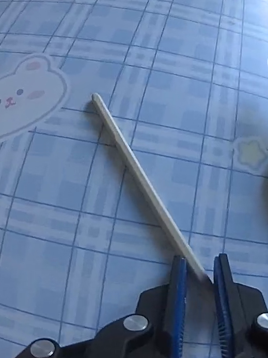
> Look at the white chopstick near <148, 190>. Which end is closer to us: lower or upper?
lower
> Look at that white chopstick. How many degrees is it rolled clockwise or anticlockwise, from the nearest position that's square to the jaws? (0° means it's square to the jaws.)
anticlockwise by 35°
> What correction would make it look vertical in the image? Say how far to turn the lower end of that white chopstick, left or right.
turn it left by 31°
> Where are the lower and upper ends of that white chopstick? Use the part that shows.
<206, 284> and <93, 93>
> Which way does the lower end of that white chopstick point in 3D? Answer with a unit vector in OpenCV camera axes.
[0.49, 0.83, -0.27]
